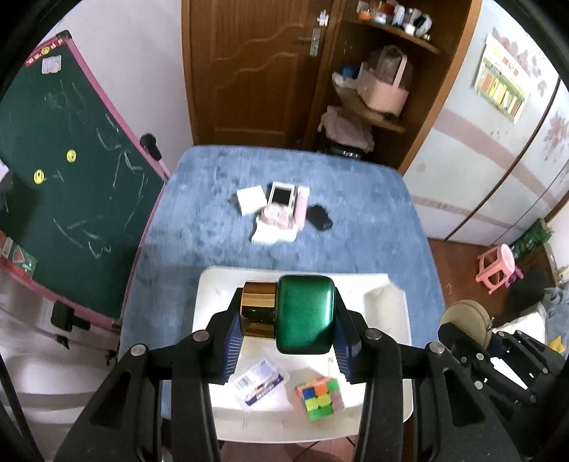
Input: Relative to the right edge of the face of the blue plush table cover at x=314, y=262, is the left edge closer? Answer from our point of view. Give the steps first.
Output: Normal (right, down, forward): x=0.11, y=-0.55, z=-0.83
Result: Yes.
